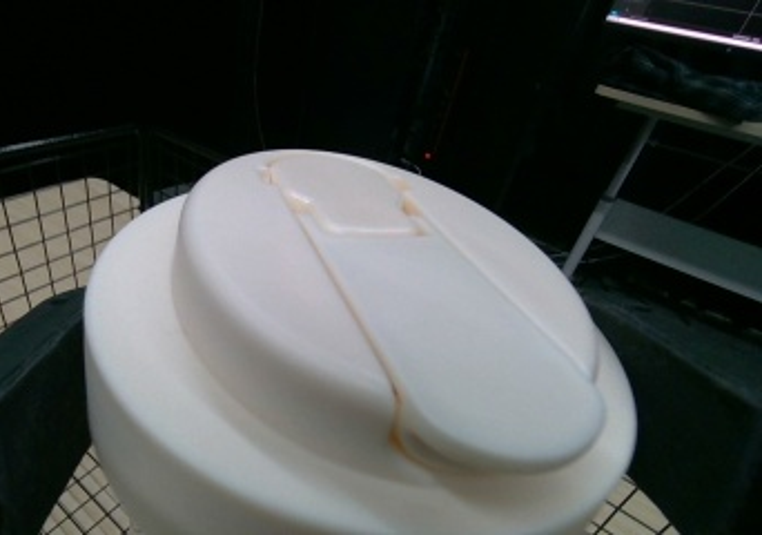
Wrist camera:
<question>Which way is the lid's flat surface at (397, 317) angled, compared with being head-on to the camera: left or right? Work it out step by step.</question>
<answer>Normal (right, down, forward): x=0.32, y=-0.77, z=-0.55
Result: Right</answer>
